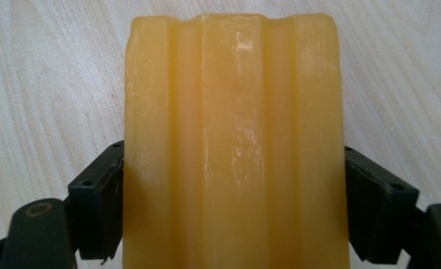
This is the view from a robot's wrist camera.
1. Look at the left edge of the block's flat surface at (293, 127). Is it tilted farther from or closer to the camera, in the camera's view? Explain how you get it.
Normal (right, down, forward): x=0.07, y=-0.08, z=-0.99
Result: closer to the camera
